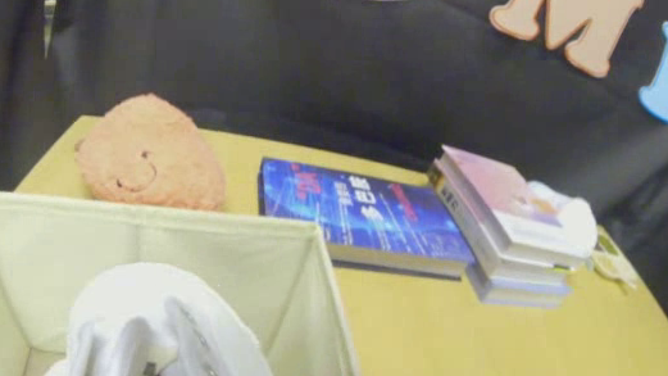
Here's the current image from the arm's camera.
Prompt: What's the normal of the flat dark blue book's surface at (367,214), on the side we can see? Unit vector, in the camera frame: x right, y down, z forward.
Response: (0.33, -0.80, -0.51)

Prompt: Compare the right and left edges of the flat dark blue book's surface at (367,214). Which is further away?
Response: right

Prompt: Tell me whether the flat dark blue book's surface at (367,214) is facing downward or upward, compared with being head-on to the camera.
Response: up

